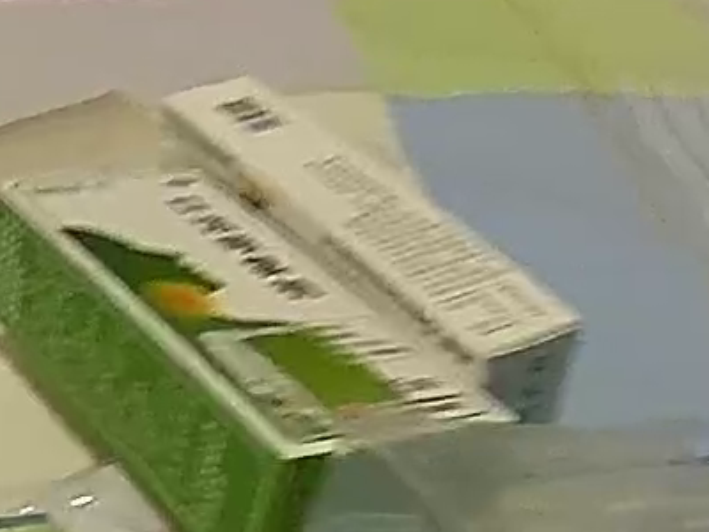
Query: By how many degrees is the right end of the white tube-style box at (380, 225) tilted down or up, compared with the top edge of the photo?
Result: 36 degrees down
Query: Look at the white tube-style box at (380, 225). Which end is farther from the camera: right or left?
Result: left
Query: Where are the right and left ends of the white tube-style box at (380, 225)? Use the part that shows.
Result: (572, 374) and (181, 87)
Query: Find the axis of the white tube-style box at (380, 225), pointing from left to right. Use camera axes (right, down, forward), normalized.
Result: (0.61, 0.48, -0.63)
